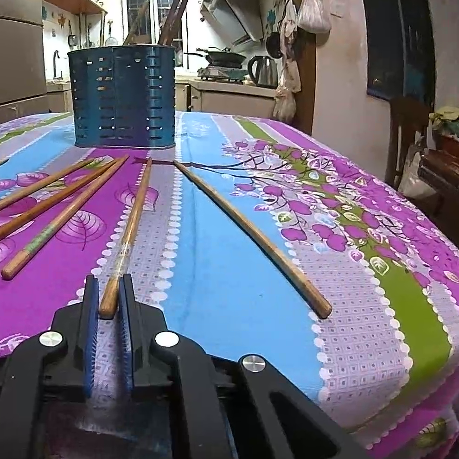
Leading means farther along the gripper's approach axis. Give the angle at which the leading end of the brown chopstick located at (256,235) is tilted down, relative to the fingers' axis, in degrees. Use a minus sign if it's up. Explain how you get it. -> Ends: left (174,161); right (329,314)
Axis, right to left (right, down, forward): (-0.48, -0.49, 0.73)
Fingers: (-0.40, -0.32, 0.86)
Result: -11
